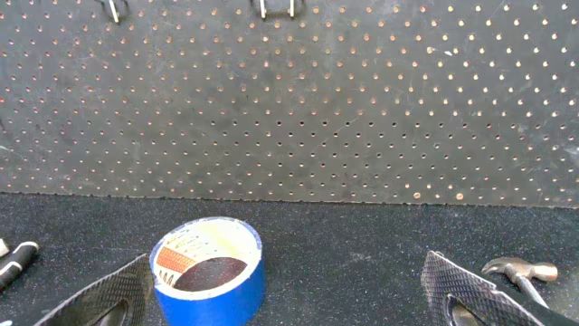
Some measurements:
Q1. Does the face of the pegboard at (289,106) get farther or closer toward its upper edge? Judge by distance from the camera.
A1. Closer

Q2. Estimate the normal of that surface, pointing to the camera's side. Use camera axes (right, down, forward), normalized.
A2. x=-0.07, y=0.41, z=-0.91

